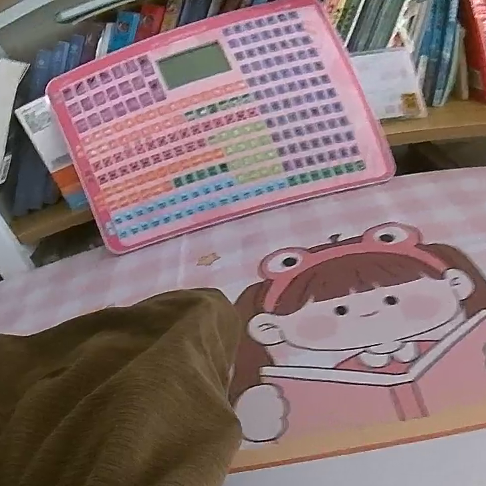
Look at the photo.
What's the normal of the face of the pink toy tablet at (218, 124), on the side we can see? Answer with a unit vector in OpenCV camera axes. x=-0.04, y=0.02, z=-1.00
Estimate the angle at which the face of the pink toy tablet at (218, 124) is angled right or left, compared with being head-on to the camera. 5° left.
